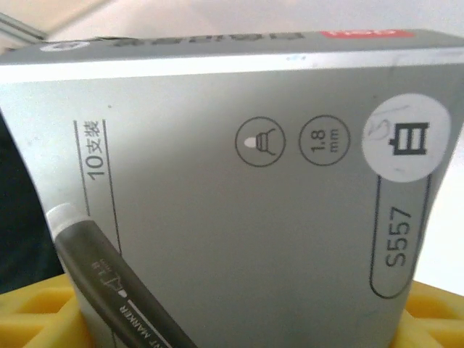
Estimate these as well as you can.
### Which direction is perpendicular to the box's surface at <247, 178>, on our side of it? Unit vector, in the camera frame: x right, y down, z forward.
[-0.03, 0.28, -0.96]

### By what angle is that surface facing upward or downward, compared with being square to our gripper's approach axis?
upward by 10 degrees

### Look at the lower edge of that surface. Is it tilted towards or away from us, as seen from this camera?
away from us

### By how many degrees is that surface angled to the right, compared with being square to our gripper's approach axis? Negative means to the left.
-1

